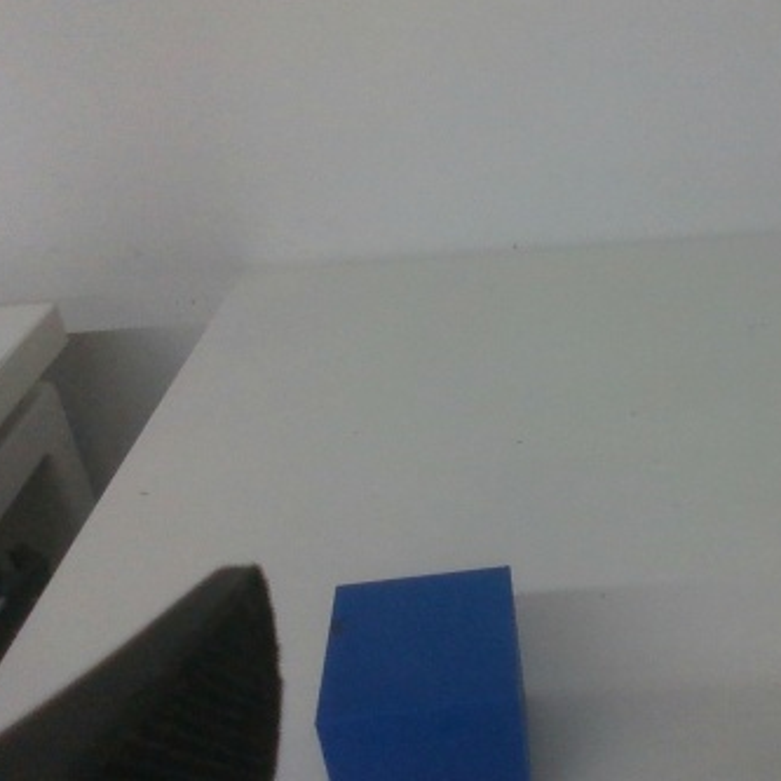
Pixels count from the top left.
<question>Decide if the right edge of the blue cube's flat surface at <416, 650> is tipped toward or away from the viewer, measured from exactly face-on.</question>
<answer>Toward the viewer</answer>
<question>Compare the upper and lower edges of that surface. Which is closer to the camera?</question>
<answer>The lower edge</answer>
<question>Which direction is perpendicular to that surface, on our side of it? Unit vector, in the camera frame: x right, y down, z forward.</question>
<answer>x=-0.14, y=-0.86, z=-0.49</answer>
